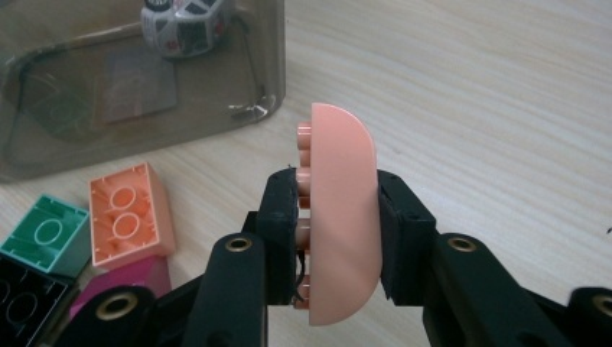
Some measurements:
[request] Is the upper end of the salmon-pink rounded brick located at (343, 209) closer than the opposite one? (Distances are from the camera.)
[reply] no
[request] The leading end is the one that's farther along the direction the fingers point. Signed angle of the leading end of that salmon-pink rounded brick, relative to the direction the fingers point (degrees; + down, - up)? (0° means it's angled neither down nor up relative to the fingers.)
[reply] -52
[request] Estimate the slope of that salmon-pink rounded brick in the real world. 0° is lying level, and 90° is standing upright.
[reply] 7 deg
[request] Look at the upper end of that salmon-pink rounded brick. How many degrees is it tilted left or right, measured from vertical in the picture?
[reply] 2 deg left
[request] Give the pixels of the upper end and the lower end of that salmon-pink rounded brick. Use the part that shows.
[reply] (340, 102) and (347, 325)
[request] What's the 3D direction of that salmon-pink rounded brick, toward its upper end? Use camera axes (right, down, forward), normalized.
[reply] x=0.01, y=-0.94, z=0.34
